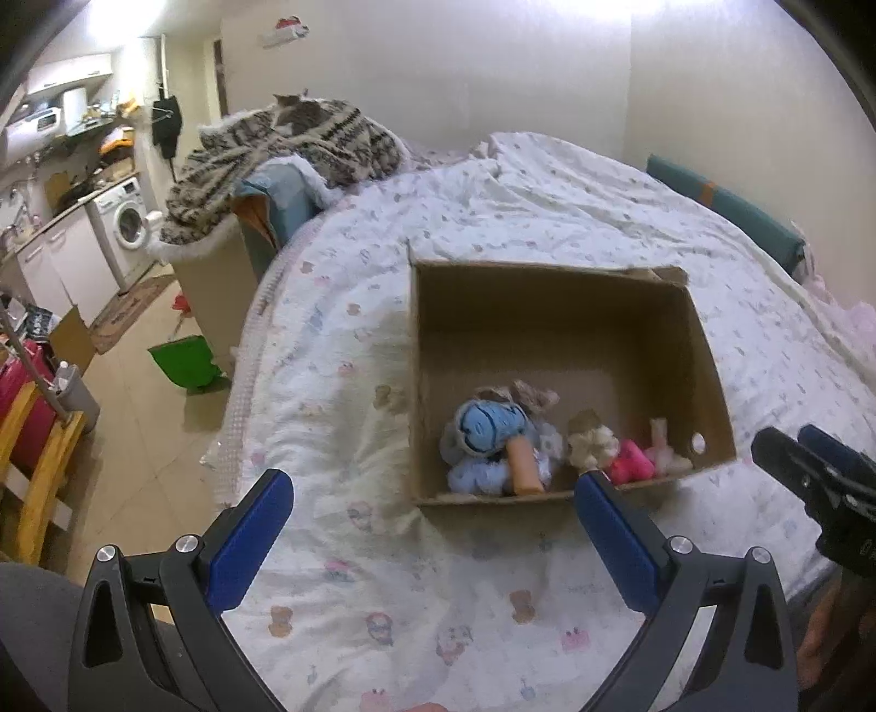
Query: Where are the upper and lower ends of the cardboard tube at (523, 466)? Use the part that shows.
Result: (516, 435) and (529, 496)
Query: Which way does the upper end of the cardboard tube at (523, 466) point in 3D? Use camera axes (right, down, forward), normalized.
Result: x=0.00, y=-0.58, z=0.81
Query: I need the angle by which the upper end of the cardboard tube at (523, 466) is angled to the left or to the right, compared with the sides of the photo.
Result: To the left by 11 degrees.
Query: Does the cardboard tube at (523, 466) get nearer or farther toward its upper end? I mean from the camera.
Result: Farther.
